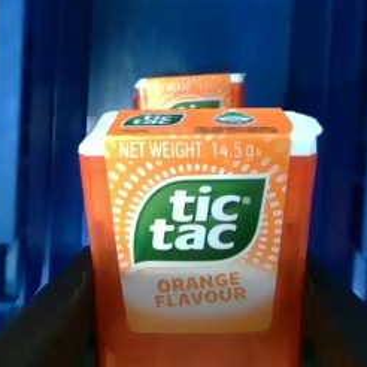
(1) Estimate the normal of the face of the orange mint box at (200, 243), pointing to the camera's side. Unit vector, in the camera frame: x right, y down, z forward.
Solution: x=0.00, y=0.38, z=-0.93
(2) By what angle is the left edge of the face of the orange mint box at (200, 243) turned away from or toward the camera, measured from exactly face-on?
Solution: 2° toward the camera
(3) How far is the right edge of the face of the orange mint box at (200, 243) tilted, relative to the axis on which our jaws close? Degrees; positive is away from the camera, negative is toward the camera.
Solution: 4
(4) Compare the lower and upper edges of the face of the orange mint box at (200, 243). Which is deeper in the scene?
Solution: the lower edge
